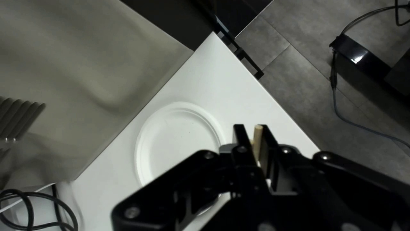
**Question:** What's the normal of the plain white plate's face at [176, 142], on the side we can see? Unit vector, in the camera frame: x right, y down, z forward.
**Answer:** [-0.44, -0.10, -0.89]

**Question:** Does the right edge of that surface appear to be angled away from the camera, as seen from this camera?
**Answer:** No

